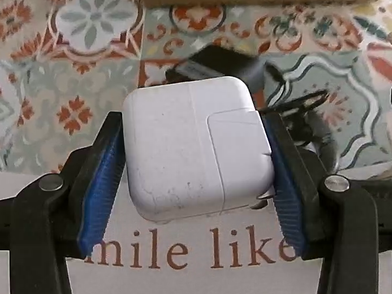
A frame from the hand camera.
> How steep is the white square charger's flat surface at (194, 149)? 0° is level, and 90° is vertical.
1 deg
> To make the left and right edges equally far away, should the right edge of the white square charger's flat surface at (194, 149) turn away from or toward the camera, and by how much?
0 deg
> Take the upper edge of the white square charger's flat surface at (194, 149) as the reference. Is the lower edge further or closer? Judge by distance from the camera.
closer
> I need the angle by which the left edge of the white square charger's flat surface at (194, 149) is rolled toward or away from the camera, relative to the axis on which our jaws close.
away by 1 deg
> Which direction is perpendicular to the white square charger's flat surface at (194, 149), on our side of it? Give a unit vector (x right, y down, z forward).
x=0.00, y=-0.37, z=-0.93
